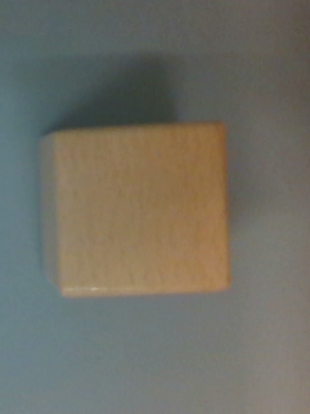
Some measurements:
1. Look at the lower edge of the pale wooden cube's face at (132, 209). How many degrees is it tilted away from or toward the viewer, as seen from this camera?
2° away
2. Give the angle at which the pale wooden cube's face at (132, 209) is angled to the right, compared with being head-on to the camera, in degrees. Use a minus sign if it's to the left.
12
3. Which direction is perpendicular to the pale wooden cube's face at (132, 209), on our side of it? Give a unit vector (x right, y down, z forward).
(0.23, 0.03, -0.97)
